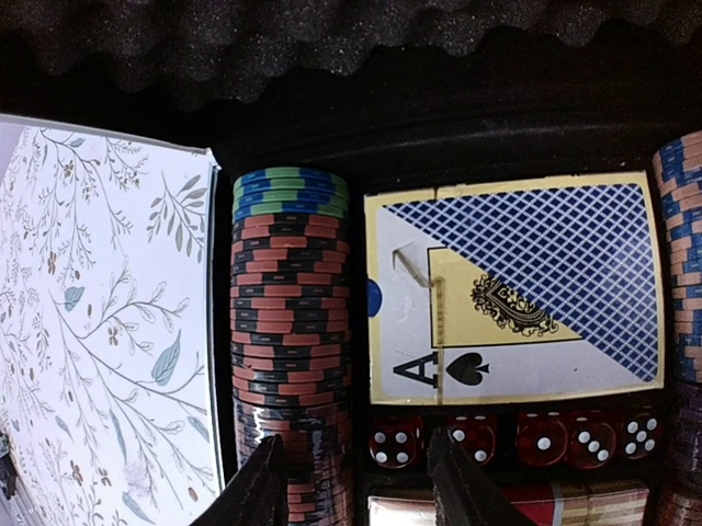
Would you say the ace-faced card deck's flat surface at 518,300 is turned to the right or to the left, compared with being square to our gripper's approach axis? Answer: To the left.
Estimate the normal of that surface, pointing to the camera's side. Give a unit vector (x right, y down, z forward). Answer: x=-0.34, y=-0.11, z=-0.93
